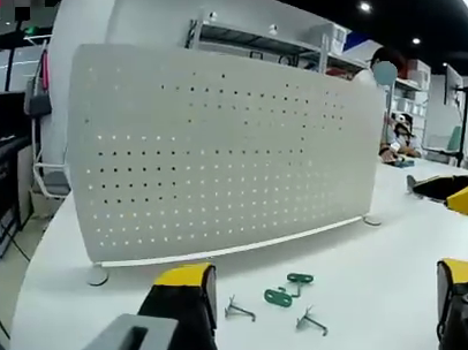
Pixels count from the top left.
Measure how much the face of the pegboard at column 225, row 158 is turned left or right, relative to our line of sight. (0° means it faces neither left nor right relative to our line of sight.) Right by 18°
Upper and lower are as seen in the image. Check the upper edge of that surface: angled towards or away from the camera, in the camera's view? Towards the camera
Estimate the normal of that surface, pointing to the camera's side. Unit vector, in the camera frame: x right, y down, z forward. x=0.34, y=0.27, z=-0.90
